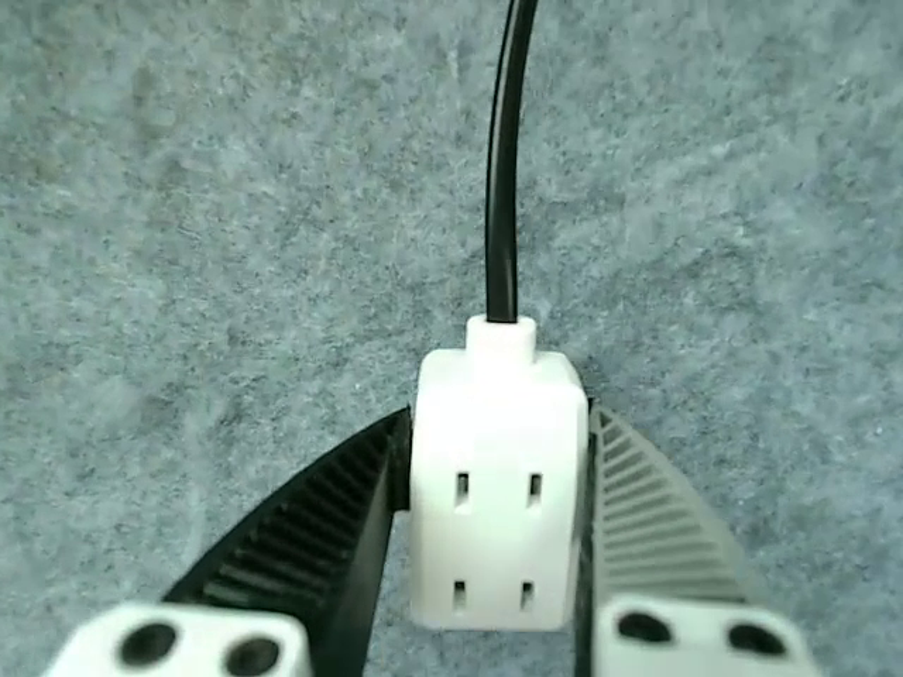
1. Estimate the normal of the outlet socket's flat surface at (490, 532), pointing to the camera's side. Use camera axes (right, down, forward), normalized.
[-0.11, 0.23, -0.97]
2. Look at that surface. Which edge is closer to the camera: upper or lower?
upper
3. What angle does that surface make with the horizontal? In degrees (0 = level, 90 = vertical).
7°
